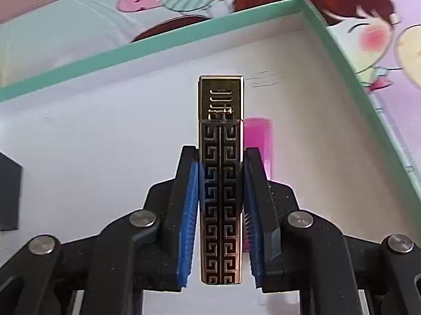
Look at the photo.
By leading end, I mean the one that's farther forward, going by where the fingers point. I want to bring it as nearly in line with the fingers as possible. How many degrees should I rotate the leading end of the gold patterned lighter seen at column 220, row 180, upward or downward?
Turn it 67 degrees downward.

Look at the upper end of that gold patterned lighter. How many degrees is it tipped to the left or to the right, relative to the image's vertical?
1 degree to the left.

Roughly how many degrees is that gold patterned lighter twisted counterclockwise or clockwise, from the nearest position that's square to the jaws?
1 degree counterclockwise.

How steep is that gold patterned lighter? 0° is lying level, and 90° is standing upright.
33 degrees.

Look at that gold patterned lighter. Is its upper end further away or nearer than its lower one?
Nearer.

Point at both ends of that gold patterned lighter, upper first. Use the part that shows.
column 219, row 76 and column 222, row 284

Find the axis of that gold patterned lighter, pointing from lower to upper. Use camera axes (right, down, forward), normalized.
(-0.02, -0.99, -0.13)

